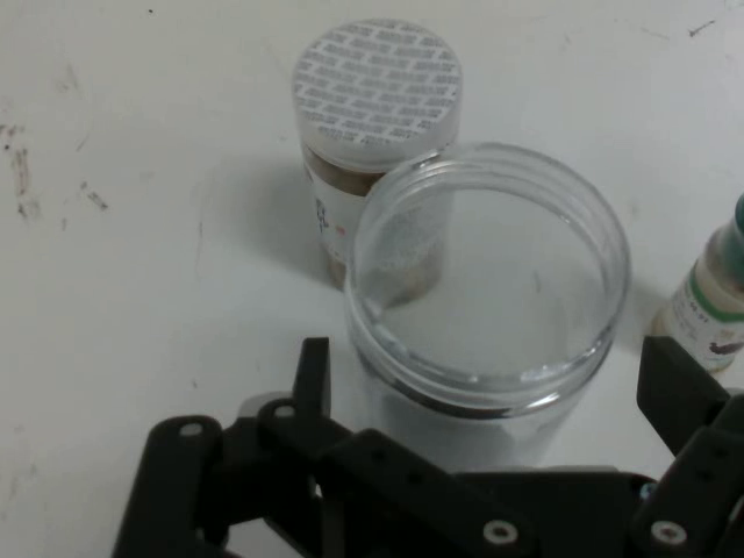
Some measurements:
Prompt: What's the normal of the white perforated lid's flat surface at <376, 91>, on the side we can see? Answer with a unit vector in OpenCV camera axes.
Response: (-0.04, -0.47, -0.88)

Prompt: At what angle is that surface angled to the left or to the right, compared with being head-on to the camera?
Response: 2° to the left

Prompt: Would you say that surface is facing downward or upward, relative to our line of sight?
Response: upward

